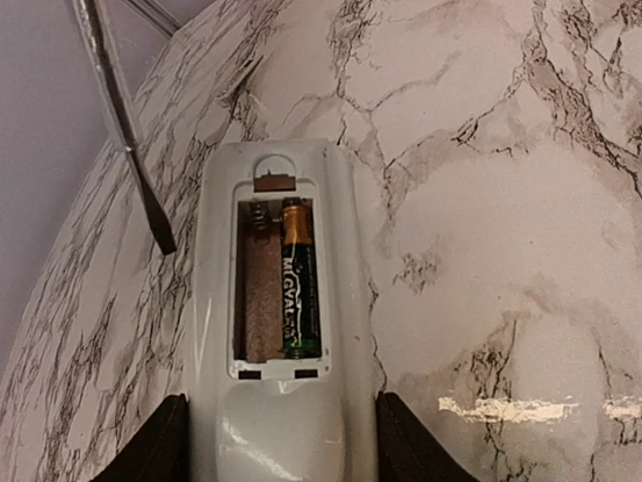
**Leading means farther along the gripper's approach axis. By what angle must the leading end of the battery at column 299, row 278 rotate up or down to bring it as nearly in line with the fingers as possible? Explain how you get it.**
Ends: upper column 293, row 198; lower column 304, row 358
Axis, lower to upper (right, down, forward): [-0.09, -0.90, 0.43]
Fingers: [-0.09, -0.47, 0.88]
Result: Turn it 36° down.

